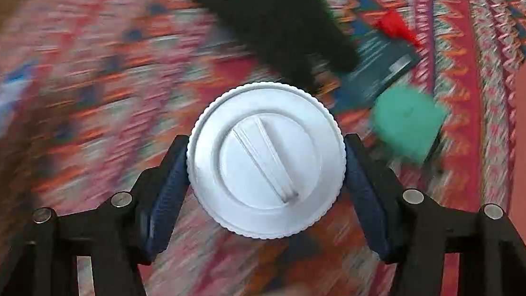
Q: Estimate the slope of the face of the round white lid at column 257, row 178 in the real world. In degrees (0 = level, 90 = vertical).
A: 23 deg.
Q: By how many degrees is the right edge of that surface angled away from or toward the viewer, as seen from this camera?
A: Toward by 3 deg.
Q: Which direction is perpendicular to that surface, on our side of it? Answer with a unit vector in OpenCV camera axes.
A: x=-0.04, y=-0.04, z=-1.00
